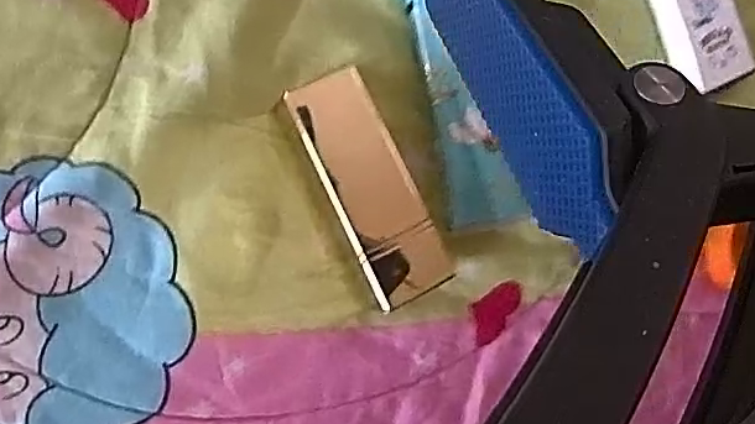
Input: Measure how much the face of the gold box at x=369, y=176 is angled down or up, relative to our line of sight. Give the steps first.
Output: Normal (right, down, forward): x=0.15, y=-0.07, z=-0.99
Result: 7 degrees up
